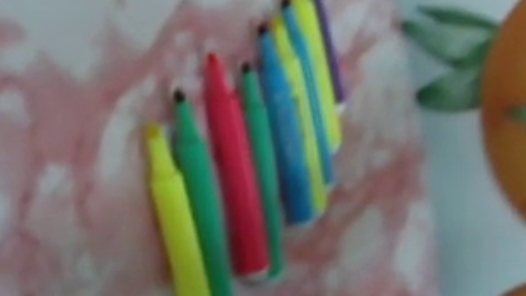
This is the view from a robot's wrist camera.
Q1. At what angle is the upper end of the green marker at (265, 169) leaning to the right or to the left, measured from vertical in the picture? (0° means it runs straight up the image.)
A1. Left by 9 degrees.

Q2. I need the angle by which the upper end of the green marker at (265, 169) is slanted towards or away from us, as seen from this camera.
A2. Towards by 7 degrees.

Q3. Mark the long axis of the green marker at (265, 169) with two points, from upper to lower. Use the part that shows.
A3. (245, 63) and (280, 276)

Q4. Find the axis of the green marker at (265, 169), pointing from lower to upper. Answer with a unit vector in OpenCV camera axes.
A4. [-0.19, -0.98, -0.08]

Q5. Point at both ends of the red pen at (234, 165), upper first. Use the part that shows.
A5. (210, 53) and (254, 276)

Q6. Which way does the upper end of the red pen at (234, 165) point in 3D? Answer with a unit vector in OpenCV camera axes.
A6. [-0.21, -0.96, -0.17]

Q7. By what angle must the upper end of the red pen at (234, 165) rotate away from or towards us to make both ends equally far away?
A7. Turn it away from us by 11 degrees.

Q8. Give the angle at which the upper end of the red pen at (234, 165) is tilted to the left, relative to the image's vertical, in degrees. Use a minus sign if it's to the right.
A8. 11

